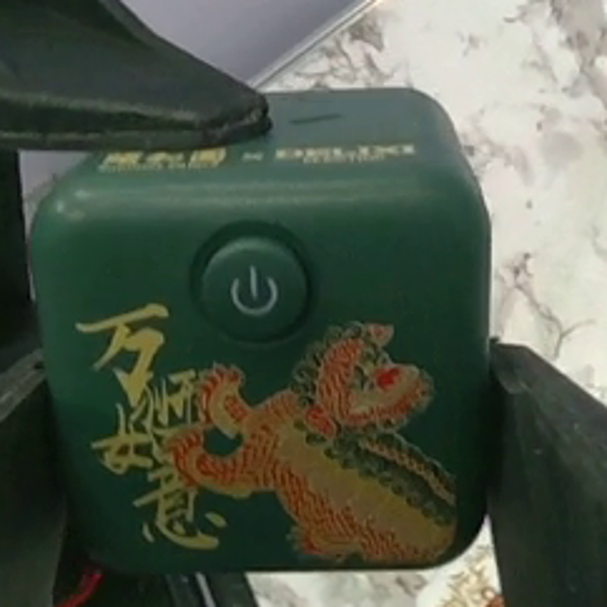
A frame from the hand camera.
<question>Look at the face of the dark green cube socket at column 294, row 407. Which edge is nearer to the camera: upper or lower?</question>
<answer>Upper</answer>
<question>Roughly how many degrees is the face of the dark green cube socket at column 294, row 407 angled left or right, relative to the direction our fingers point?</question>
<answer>1 deg left</answer>
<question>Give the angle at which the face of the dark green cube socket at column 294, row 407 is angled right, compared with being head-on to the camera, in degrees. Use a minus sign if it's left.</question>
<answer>-3</answer>
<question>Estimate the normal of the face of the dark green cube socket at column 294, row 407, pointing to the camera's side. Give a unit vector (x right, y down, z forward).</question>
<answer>(-0.04, 0.35, -0.93)</answer>
